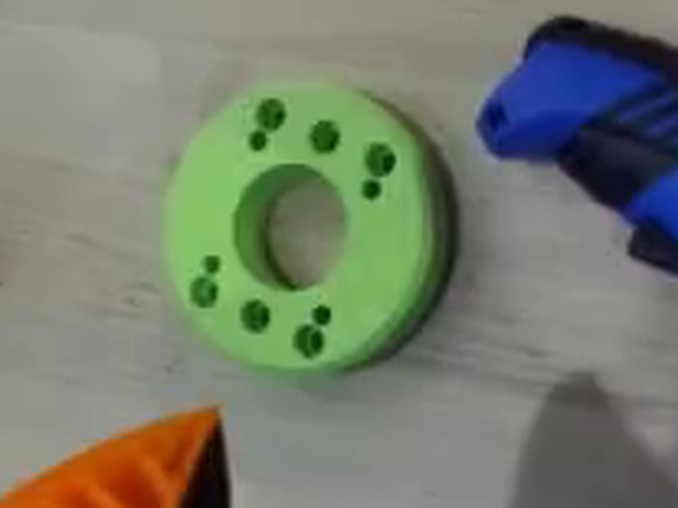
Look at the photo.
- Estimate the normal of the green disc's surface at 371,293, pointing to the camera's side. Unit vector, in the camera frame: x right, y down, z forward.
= x=-0.41, y=-0.09, z=-0.91
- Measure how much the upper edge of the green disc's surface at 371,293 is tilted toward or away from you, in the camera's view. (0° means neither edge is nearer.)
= Away from me by 4 degrees.
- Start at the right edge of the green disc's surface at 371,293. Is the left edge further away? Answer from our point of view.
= Yes.
